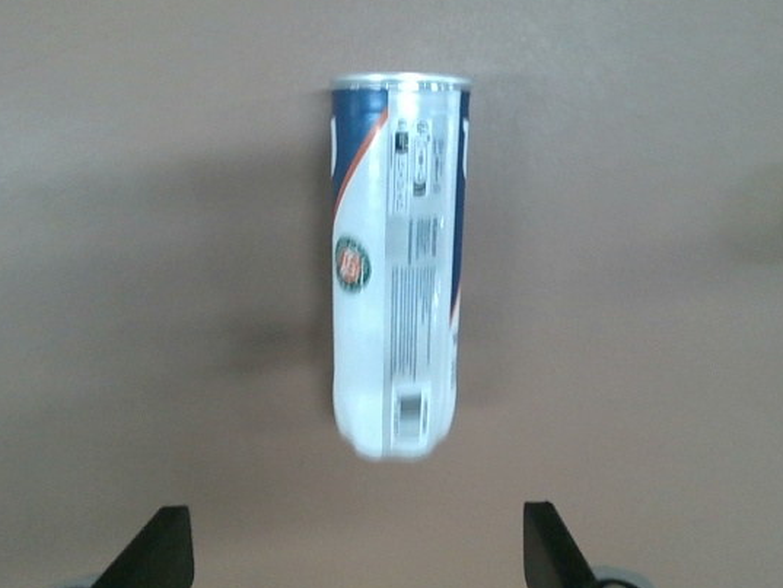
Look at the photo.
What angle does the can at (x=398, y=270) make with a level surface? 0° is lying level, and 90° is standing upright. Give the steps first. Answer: Ends: lower (x=390, y=459); upper (x=406, y=73)
Axis, upper to lower (right, down, forward): x=-0.04, y=0.96, z=0.29
Up: x=0.01, y=0.29, z=-0.96
Result: 0°
